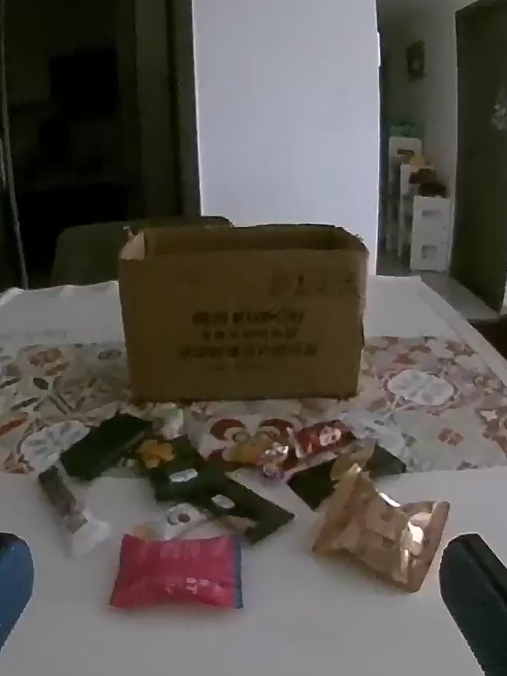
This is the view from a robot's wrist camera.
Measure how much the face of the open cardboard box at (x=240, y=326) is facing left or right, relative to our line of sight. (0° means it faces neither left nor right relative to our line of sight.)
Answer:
0°
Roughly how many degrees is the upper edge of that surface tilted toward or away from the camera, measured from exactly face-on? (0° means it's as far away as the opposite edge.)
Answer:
23° toward
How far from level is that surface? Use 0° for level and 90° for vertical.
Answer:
89°
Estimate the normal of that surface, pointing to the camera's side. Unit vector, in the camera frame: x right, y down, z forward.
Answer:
[0.03, 0.41, -0.91]
